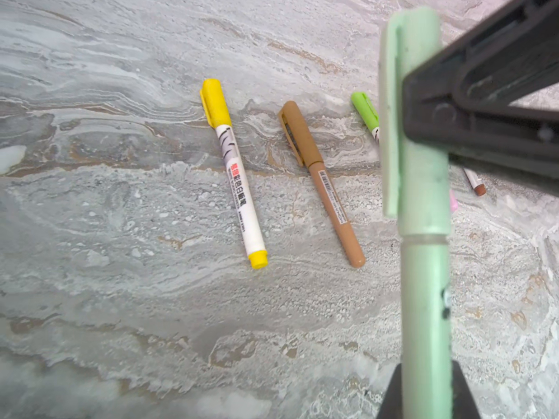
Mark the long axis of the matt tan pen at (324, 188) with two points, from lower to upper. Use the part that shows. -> (361, 266) and (284, 103)
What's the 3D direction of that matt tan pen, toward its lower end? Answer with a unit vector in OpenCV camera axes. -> (0.34, 0.83, -0.44)
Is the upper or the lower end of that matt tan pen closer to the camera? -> the lower end
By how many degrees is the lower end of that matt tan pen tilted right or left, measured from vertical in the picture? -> 25° right
